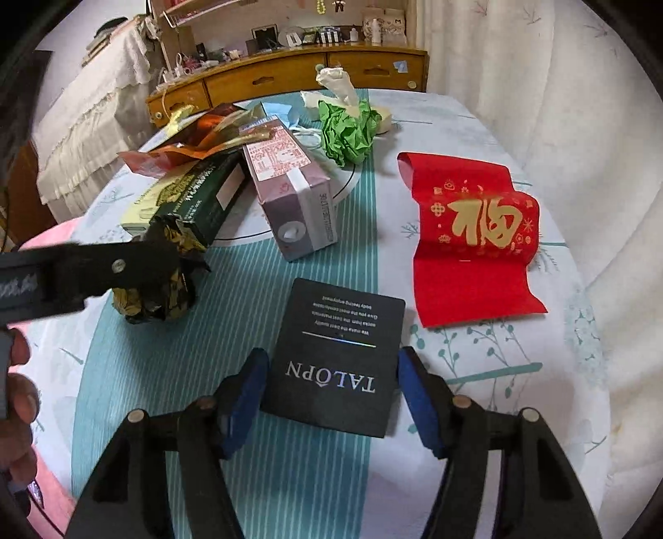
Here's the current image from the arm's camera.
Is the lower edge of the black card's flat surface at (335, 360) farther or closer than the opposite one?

closer

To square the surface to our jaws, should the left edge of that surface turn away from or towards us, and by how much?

0 degrees

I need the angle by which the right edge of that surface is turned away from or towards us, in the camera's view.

0 degrees

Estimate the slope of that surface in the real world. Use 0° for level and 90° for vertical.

7 degrees

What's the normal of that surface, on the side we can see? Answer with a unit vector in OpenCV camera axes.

[-0.01, -0.48, -0.88]

